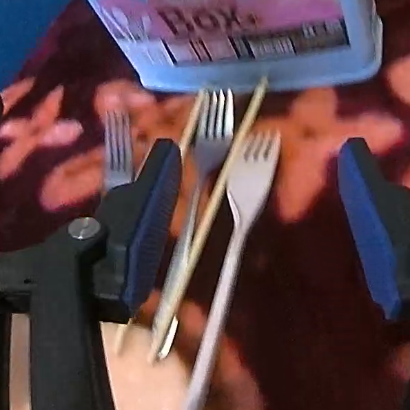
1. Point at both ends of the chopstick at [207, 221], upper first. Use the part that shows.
[264, 76] and [150, 362]
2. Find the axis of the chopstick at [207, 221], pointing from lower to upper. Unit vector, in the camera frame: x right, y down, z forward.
x=0.36, y=-0.88, z=0.32
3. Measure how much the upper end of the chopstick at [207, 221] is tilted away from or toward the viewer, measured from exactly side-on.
Away by 19°.
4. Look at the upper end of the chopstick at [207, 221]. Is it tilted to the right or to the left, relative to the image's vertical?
Right.
